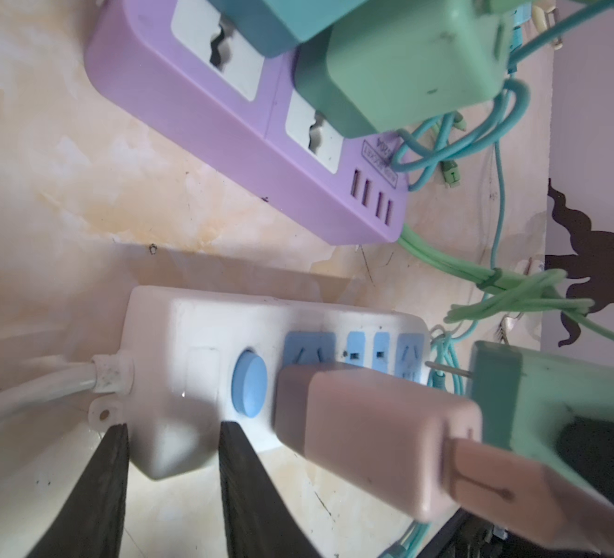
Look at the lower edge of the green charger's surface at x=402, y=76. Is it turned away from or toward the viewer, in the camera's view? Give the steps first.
Normal (right, down, forward): x=-0.24, y=0.95, z=-0.19
Result: Away from the viewer.

